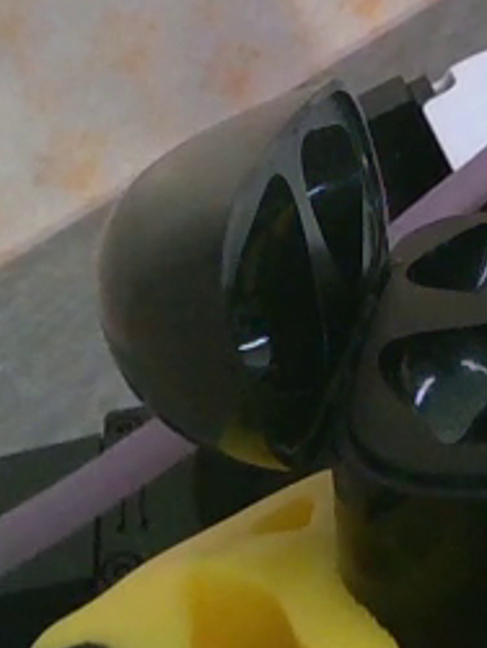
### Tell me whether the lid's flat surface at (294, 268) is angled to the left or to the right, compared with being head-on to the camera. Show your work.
Normal (right, down, forward): [0.88, -0.19, -0.43]
Result: right

